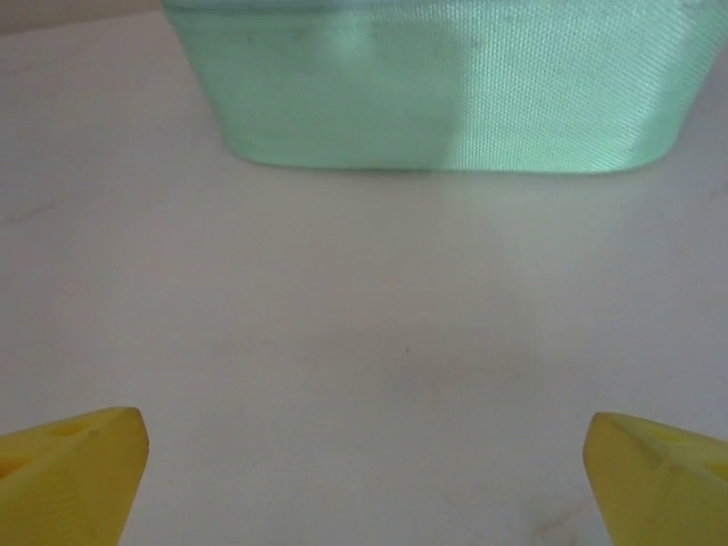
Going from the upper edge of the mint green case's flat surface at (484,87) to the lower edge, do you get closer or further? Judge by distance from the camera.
further
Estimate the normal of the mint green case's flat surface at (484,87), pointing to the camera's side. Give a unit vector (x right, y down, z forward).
x=-0.15, y=0.83, z=-0.55
